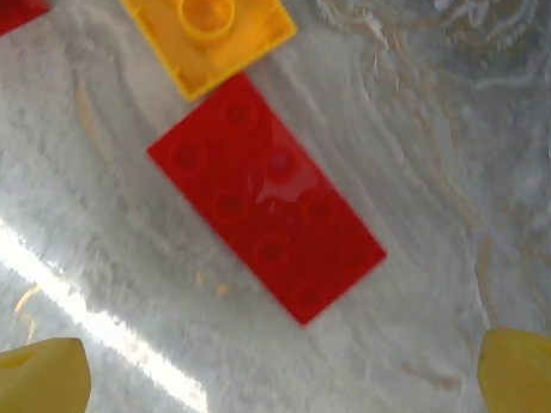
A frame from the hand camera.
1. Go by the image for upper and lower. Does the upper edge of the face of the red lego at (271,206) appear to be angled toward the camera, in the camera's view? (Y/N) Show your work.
Normal (right, down, forward): (0.13, 0.20, -0.97)
Result: Y
